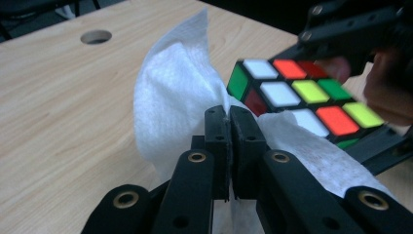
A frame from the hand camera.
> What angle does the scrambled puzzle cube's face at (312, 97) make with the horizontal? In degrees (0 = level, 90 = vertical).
6 degrees
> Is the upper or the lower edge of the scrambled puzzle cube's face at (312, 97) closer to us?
The lower edge
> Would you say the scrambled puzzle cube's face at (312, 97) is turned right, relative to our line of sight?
Yes
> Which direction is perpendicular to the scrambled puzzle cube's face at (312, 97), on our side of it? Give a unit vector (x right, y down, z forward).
[0.18, -0.66, -0.73]
